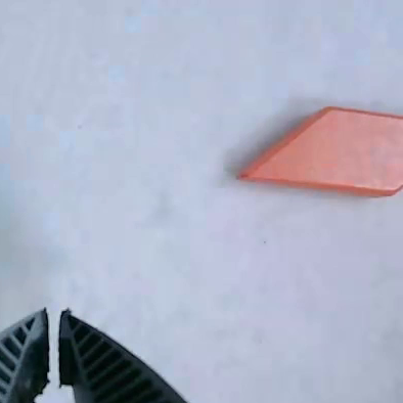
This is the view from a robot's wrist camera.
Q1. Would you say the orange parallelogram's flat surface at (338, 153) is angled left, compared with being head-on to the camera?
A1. no

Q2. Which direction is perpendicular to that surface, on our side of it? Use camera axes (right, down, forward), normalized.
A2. x=0.28, y=-0.01, z=-0.96

